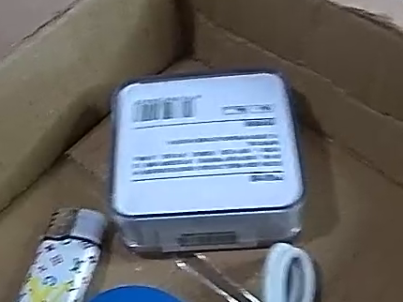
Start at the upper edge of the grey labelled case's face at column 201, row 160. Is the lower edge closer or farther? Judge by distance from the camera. closer
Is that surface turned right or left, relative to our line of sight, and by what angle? left by 6°
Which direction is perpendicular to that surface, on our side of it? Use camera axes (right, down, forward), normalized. (-0.08, -0.61, -0.79)
